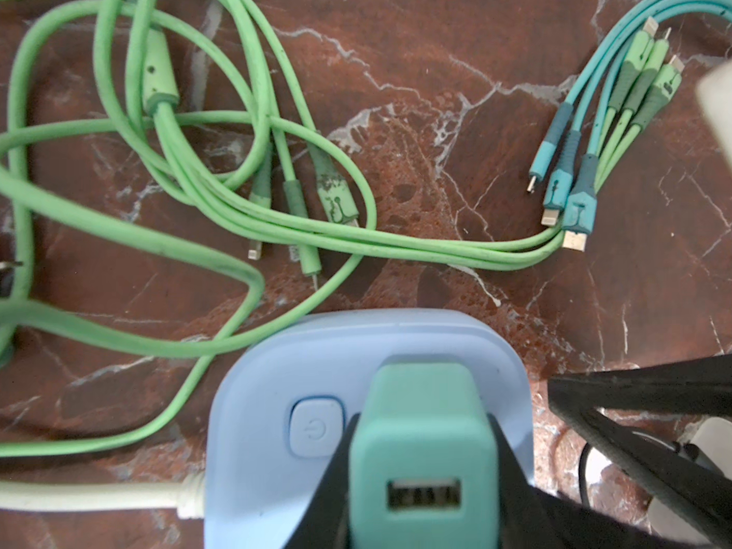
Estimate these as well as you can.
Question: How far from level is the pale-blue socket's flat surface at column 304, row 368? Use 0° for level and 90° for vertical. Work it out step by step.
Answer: Normal (right, down, forward): (0.00, 0.07, -1.00)
Up: (0.01, 0.09, -1.00)
Result: 1 deg

